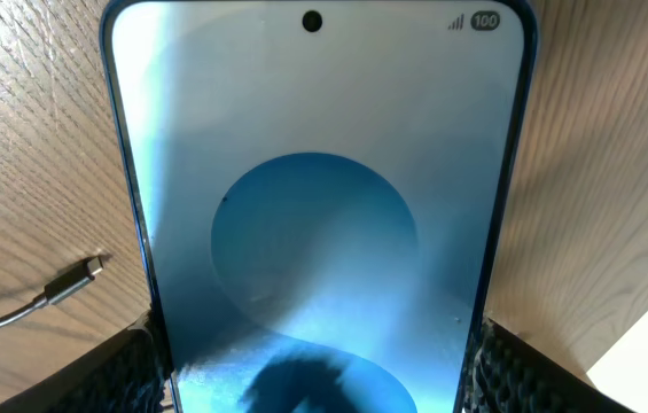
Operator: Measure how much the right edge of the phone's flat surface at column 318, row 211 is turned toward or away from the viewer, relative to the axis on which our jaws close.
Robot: 2° toward.
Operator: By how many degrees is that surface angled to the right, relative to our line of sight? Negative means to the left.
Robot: -2
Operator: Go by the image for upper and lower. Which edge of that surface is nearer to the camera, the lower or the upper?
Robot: Upper.
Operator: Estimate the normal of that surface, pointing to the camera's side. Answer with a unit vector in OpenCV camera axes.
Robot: (-0.02, 0.37, -0.93)
